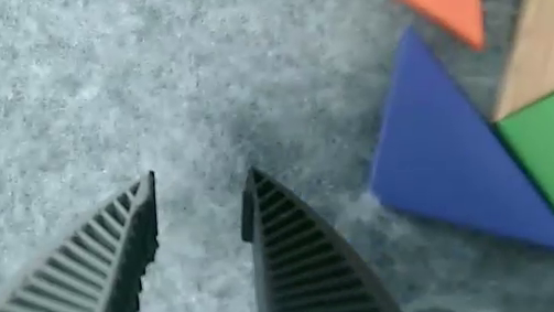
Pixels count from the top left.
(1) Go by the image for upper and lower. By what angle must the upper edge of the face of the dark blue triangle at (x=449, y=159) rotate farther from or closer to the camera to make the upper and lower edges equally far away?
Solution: Turn it 4 degrees closer to the camera.
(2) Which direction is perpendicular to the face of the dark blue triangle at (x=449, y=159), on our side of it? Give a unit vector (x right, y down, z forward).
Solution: (-0.21, -0.08, -0.97)
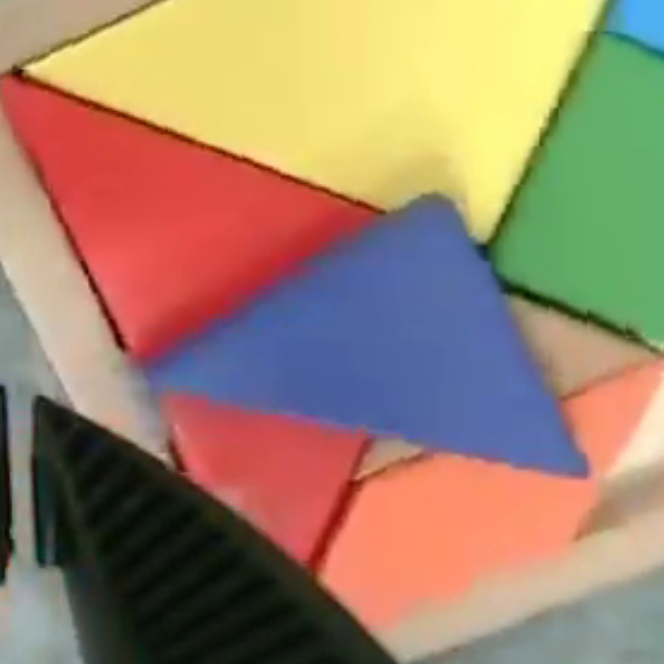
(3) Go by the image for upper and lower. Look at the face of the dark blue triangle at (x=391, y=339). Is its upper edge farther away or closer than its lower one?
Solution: Closer.
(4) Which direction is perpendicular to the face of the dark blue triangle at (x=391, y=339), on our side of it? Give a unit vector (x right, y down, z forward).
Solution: (0.16, 0.34, -0.93)
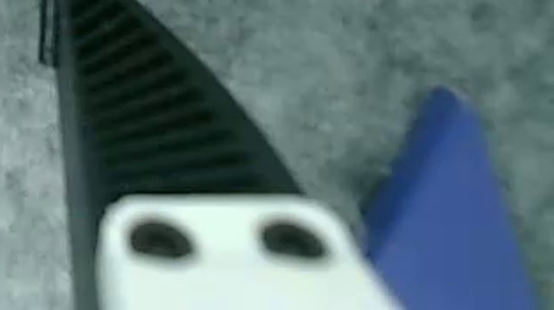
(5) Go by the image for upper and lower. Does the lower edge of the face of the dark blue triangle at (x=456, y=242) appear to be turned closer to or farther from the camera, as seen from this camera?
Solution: Farther.
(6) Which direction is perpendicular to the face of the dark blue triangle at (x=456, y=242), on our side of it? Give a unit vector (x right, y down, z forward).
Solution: (0.21, 0.39, -0.90)
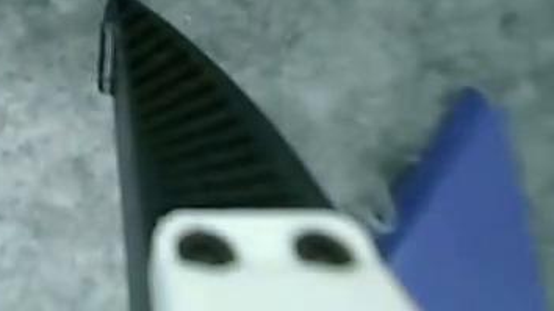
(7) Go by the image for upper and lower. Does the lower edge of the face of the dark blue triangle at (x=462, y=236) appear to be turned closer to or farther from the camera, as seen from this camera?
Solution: Farther.
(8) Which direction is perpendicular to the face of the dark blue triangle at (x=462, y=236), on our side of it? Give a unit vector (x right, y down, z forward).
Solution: (0.21, 0.46, -0.86)
